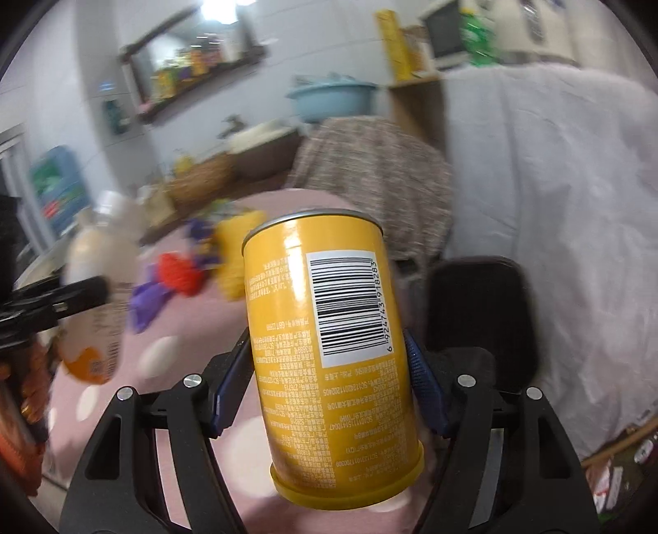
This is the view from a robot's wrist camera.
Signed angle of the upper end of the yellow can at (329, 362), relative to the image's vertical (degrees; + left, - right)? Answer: 11
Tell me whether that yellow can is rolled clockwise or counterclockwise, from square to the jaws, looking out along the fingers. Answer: Counterclockwise.
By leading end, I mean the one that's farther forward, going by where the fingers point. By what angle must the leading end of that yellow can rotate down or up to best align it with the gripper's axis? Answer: Turn it down by 58°.
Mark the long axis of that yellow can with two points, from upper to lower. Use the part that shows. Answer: (303, 211) and (360, 507)
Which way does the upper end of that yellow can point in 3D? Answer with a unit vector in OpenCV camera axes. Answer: x=-0.18, y=-0.94, z=0.28
